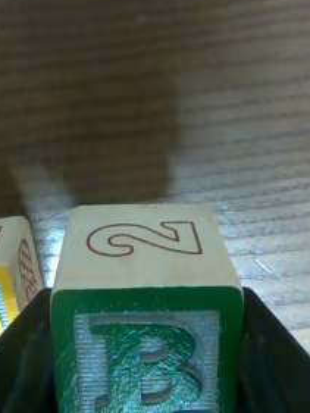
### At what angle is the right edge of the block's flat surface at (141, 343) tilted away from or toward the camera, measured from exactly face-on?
Away from the camera by 4°.

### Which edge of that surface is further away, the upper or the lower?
The lower edge.

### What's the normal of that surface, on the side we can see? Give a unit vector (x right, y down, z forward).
x=0.08, y=0.36, z=-0.93

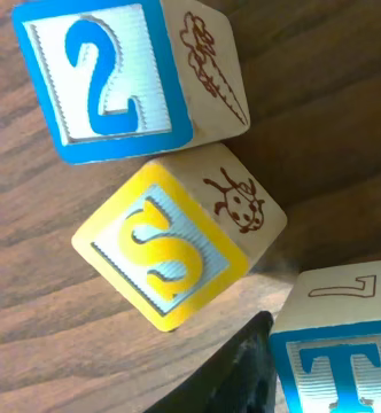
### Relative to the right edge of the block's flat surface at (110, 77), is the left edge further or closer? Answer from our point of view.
Further.

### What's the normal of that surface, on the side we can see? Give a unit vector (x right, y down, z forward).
x=-0.49, y=0.27, z=-0.83

